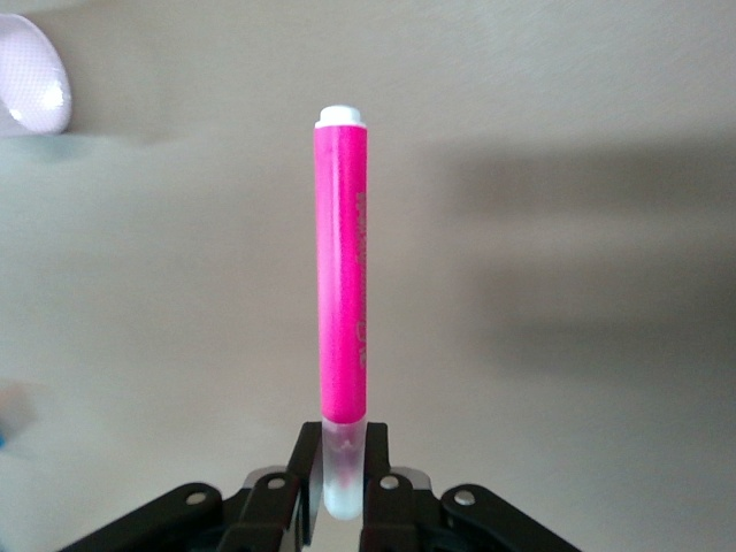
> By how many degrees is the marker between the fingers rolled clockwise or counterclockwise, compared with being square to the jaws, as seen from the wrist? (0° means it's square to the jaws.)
2 degrees clockwise
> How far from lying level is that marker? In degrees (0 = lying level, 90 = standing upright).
11 degrees
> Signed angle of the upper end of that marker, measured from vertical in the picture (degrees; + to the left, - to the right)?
0
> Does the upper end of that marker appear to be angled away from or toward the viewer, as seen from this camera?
toward the viewer
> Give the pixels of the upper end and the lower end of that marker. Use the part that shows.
(341, 106) and (344, 519)
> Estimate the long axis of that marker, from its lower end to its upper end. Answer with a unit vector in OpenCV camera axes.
(0.01, -0.97, -0.24)
